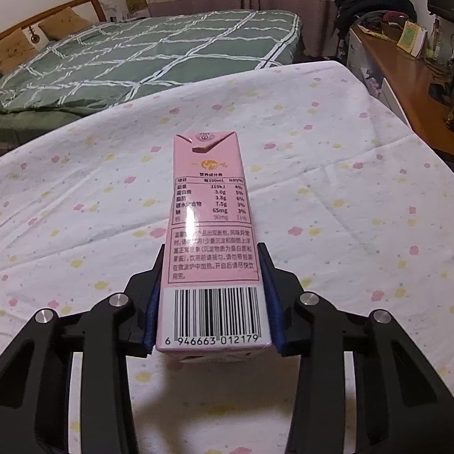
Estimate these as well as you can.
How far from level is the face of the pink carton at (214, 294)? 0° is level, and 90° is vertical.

13°

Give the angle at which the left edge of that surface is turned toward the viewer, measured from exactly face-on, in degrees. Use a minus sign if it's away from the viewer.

1

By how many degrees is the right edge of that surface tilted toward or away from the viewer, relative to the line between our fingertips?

1° toward

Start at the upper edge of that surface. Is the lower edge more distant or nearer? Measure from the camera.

nearer

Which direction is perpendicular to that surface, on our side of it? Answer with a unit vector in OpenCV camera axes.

(0.04, -0.68, -0.73)

